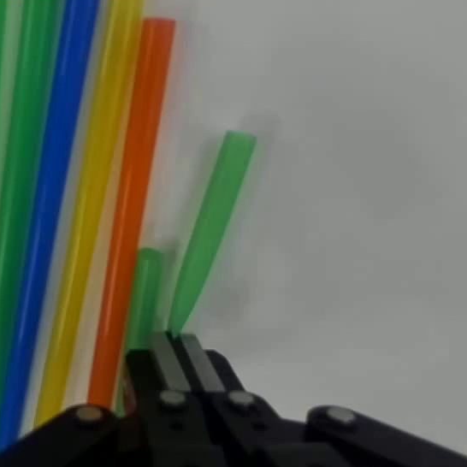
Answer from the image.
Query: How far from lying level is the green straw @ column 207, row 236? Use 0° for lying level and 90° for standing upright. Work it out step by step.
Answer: Ends: upper column 243, row 133; lower column 173, row 333
Axis, lower to upper (right, down, forward): (0.31, -0.90, -0.30)
Up: (0.08, 0.35, -0.93)
Result: 0°
